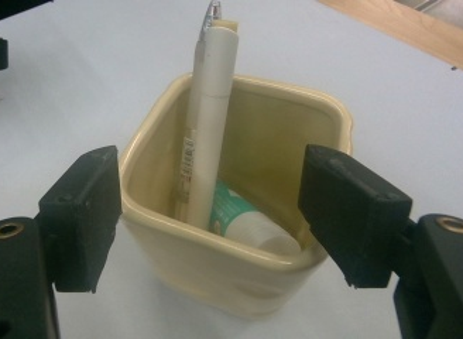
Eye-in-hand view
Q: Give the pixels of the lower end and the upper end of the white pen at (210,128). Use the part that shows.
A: (197,227) and (224,20)
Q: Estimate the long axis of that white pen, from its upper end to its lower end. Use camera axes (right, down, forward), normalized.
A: [-0.15, 0.94, 0.32]
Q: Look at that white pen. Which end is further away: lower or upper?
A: The lower end
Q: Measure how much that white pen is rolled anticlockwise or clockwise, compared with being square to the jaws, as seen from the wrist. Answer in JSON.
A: {"direction": "clockwise", "degrees": 5}
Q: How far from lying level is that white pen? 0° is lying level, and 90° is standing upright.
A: 52°
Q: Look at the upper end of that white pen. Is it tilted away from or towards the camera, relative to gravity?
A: Away
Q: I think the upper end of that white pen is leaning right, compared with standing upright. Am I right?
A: Yes
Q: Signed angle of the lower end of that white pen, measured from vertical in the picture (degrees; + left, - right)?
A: 7
